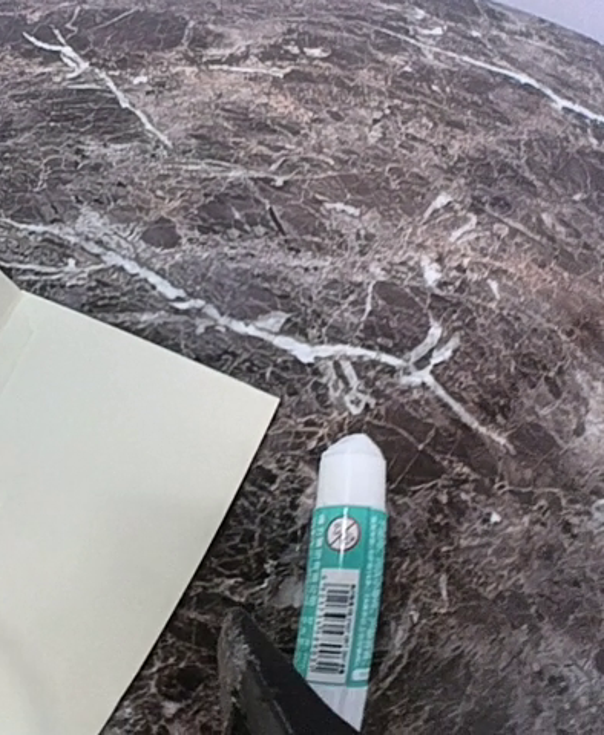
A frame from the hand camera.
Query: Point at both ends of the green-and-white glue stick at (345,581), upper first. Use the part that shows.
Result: (350,435) and (326,728)
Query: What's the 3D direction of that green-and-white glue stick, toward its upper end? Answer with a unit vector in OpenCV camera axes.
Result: (0.00, -0.89, 0.45)
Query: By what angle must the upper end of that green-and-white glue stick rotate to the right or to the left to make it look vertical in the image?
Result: turn it to the left by 5°
